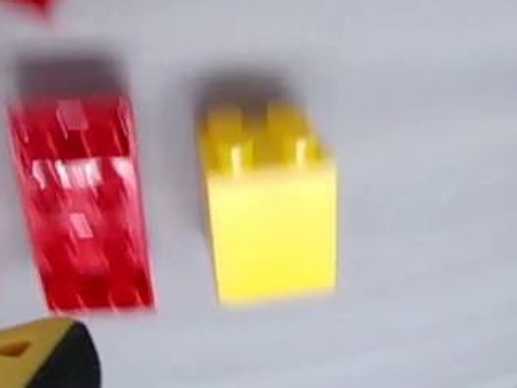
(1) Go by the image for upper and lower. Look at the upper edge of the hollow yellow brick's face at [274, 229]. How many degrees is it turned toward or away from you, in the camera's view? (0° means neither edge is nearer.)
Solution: 32 degrees toward
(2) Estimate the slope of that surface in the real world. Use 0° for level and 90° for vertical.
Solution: 0 degrees
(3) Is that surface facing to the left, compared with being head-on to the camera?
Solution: No
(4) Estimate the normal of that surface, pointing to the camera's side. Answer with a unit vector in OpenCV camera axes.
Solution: [0.19, 0.47, -0.86]
